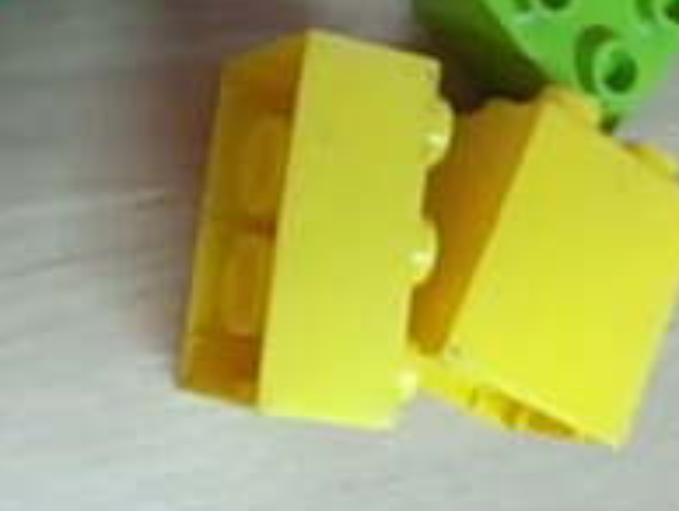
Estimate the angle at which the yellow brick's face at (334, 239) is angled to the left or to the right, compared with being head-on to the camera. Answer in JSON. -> {"direction": "right", "degrees": 23}
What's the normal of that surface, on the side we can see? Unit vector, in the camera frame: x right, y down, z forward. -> x=0.39, y=0.01, z=-0.92
